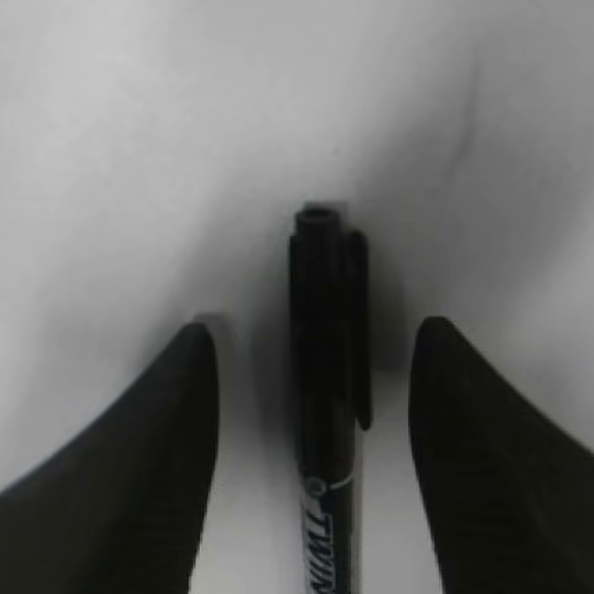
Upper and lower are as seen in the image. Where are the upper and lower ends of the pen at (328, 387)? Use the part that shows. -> (329, 207) and (326, 593)
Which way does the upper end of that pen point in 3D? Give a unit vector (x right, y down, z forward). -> (-0.01, -0.92, -0.40)
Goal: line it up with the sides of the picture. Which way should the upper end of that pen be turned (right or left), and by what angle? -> 0 deg
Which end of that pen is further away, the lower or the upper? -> the lower end
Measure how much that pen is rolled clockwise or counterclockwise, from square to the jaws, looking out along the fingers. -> 0 deg
